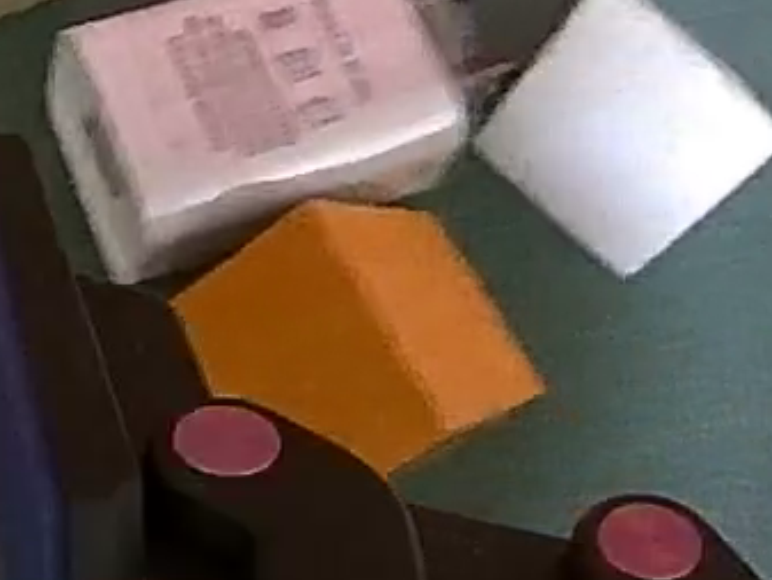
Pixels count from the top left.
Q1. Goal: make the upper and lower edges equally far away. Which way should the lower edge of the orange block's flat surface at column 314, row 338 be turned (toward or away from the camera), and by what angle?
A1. Turn it toward the camera by 2 deg.

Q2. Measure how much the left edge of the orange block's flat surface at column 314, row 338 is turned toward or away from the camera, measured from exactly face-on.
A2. Away by 22 deg.

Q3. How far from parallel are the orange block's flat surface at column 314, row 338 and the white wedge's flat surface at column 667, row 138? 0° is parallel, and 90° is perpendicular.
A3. 49 deg.

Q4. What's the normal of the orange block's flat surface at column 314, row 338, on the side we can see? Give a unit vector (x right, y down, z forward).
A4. [-0.32, 0.00, -0.95]

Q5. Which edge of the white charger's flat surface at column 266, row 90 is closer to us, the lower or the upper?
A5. Lower.

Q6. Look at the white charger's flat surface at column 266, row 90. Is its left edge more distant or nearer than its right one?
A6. Nearer.

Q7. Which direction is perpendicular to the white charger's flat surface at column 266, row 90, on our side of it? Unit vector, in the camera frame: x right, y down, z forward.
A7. [0.30, -0.35, -0.89]

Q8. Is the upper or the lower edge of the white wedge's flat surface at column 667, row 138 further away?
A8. Lower.

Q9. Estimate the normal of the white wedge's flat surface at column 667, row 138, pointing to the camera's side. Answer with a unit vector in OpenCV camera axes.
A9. [-0.51, 0.68, -0.52]

